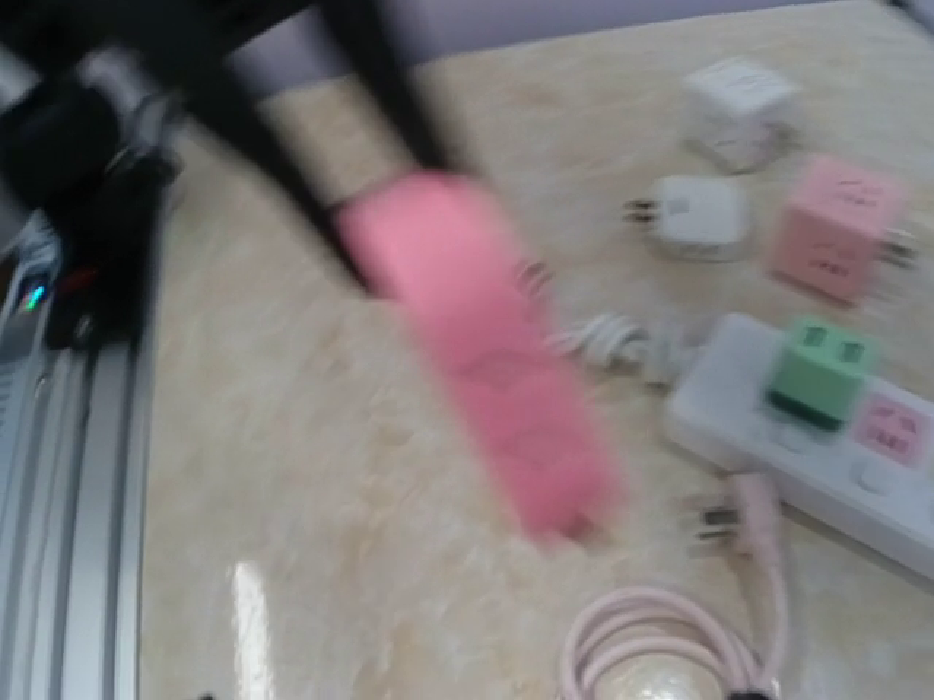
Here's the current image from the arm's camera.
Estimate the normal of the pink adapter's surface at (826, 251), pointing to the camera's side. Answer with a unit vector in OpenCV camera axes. x=-0.60, y=0.66, z=-0.46
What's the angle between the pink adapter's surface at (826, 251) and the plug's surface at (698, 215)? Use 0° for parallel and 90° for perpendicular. 89°
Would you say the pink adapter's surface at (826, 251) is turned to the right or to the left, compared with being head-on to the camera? Left
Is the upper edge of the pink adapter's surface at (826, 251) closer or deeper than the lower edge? Closer
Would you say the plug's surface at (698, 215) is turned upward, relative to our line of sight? Yes
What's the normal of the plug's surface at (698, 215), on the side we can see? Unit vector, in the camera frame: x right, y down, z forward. x=-0.13, y=-0.62, z=-0.77
